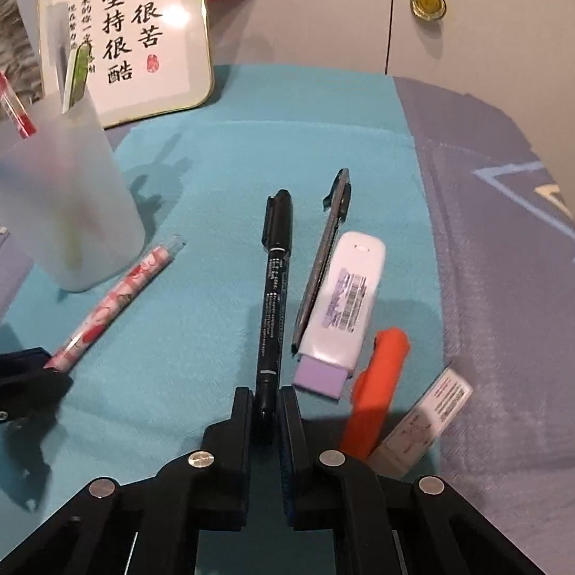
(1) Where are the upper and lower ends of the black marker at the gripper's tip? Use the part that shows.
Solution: (281, 189) and (263, 441)
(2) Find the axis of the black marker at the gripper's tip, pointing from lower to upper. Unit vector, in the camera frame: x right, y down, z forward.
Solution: (0.04, -0.86, 0.51)
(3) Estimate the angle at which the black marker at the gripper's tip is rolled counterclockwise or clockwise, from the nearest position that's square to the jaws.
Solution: clockwise by 6°
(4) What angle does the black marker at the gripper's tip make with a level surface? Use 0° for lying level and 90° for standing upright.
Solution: 3°
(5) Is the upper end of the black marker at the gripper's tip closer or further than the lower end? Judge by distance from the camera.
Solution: further
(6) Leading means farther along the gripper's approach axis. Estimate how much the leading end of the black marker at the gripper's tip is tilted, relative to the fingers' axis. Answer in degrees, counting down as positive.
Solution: -49
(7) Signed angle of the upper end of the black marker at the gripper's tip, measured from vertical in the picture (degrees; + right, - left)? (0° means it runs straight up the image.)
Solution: 4
